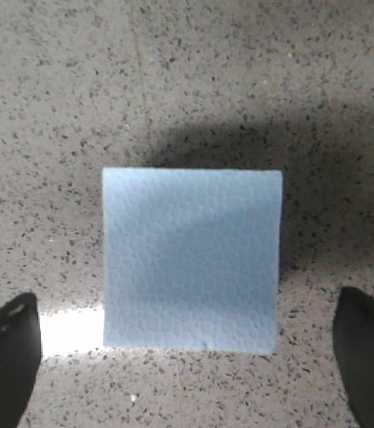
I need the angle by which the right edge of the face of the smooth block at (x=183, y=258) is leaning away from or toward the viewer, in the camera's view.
3 deg toward the viewer
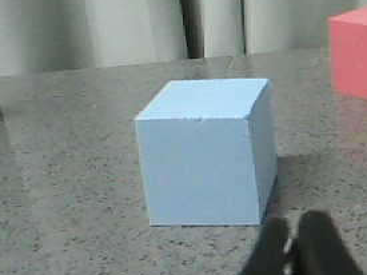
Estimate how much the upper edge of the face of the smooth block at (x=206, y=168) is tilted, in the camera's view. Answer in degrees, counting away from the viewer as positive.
-28
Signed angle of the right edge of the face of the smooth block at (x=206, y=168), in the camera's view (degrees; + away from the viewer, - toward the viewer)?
-16
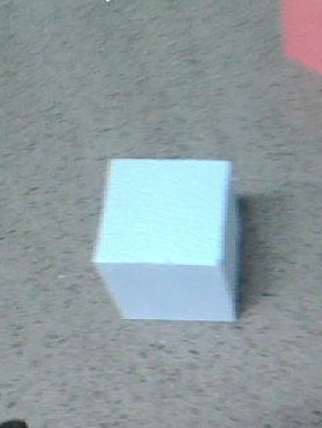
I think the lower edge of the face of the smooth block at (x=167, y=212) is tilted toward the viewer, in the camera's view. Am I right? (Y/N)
Y
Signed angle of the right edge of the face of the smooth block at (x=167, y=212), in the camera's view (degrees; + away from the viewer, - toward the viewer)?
-12
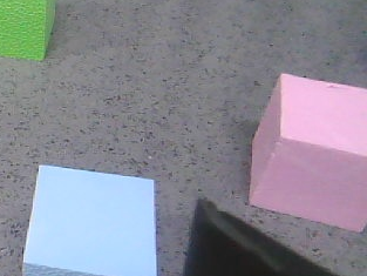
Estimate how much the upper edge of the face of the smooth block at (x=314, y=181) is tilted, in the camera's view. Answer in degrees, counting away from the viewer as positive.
-45
